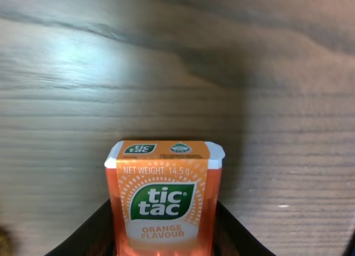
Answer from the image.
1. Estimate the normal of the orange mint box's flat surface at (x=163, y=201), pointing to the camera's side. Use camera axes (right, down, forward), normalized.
x=0.09, y=0.24, z=-0.97
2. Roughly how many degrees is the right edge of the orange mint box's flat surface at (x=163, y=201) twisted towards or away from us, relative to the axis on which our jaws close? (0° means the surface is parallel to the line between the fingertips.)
away by 4°
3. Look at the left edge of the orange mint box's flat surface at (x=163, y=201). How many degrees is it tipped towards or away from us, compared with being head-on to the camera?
towards by 2°
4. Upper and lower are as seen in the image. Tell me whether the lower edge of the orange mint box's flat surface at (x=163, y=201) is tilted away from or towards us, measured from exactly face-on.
away
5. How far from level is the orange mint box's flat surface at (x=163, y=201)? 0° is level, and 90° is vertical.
5°
